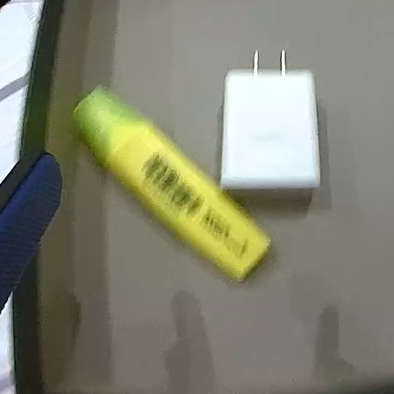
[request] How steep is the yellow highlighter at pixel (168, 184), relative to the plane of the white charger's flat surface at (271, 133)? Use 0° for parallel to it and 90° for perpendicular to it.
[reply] 3°
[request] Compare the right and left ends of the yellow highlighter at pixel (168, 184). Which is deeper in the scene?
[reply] Left
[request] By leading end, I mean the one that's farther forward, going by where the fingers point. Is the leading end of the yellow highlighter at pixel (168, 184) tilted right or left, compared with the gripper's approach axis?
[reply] Left
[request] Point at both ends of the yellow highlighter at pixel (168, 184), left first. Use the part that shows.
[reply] (83, 98) and (258, 263)
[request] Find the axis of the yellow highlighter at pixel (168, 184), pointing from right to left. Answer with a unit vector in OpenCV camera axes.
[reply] x=-0.72, y=-0.68, z=0.15
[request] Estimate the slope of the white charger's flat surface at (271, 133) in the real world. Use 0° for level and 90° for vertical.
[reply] 1°
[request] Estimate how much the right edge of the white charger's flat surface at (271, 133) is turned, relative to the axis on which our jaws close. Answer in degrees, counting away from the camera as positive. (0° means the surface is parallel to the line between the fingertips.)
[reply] -2
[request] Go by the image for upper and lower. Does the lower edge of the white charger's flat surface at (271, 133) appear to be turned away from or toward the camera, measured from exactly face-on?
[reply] Toward
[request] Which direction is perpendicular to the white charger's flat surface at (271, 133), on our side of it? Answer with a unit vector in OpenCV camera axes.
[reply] x=-0.09, y=-0.20, z=-0.98
